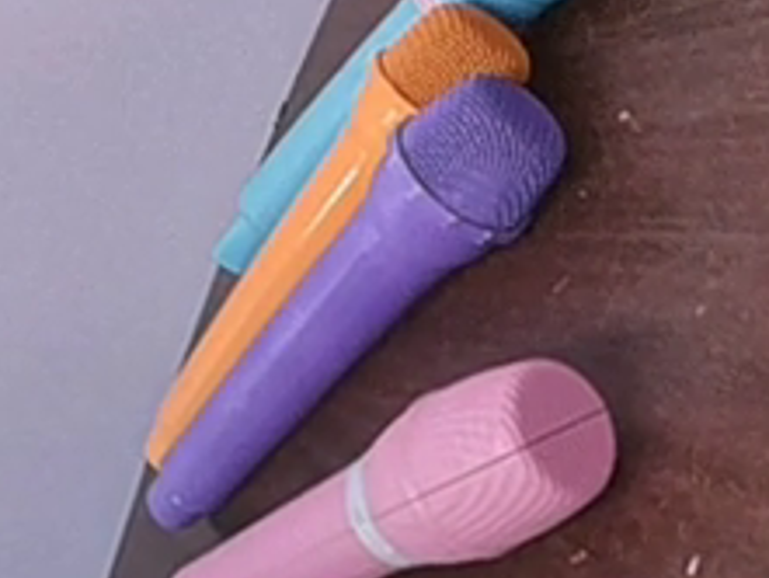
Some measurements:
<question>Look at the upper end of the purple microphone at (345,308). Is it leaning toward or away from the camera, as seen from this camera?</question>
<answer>Toward</answer>
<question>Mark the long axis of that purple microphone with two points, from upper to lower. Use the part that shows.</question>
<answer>(543,105) and (158,522)</answer>
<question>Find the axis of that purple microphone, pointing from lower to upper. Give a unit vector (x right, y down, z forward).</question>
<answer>x=0.54, y=-0.58, z=-0.61</answer>
